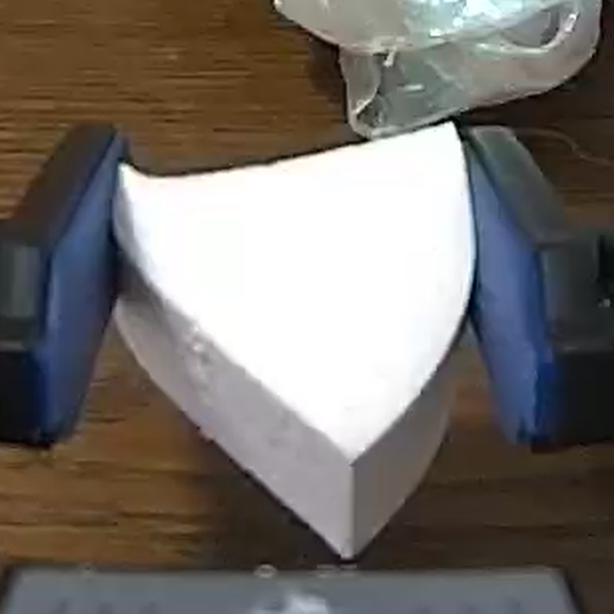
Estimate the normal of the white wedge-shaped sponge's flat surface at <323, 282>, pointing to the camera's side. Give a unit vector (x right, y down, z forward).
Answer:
(0.01, -0.57, -0.82)
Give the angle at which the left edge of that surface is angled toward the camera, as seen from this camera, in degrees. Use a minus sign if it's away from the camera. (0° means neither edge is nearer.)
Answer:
2
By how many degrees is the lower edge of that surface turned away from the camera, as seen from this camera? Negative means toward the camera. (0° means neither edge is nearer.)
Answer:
-36
